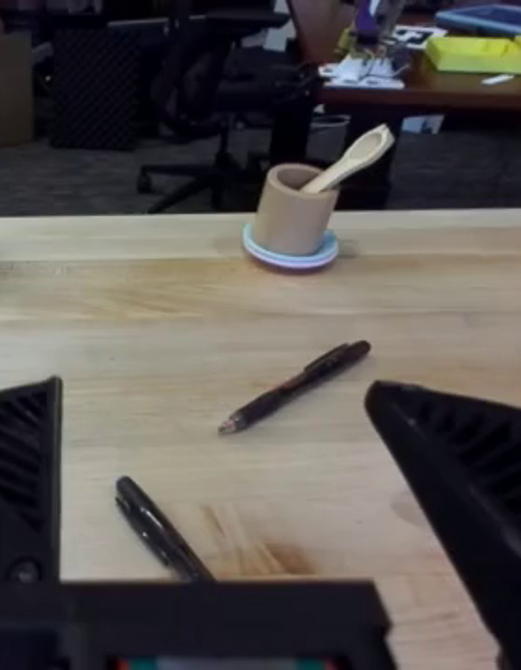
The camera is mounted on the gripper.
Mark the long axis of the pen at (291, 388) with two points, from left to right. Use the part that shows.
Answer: (220, 433) and (366, 341)
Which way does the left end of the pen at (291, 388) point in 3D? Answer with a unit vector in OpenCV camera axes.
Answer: x=-0.63, y=0.36, z=-0.69
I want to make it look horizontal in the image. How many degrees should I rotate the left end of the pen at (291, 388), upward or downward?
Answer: turn it upward by 32 degrees
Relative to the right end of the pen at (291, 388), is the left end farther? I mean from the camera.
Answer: no
